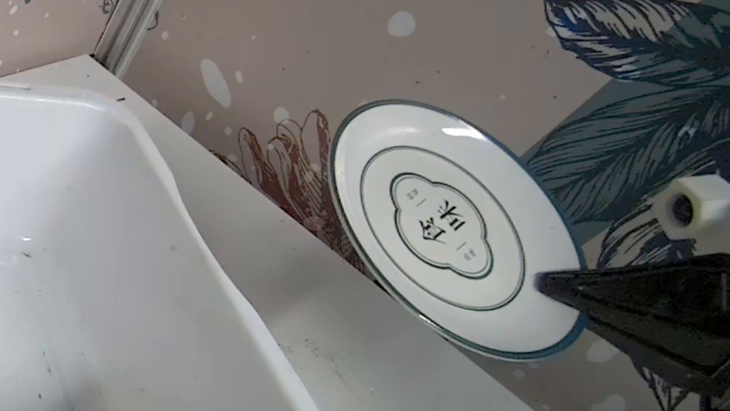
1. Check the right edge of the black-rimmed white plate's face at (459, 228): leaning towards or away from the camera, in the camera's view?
away
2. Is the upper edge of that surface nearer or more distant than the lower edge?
more distant
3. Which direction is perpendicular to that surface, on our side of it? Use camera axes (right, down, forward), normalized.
[0.71, -0.44, -0.55]
